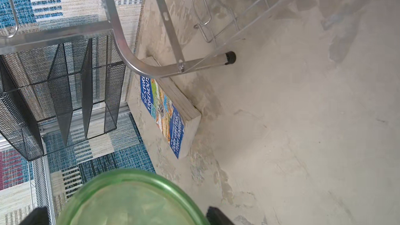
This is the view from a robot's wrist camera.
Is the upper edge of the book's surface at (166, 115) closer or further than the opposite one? closer
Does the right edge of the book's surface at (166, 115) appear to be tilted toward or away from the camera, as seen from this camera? toward
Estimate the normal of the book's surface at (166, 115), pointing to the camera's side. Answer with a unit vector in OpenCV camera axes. [-0.81, 0.32, -0.49]
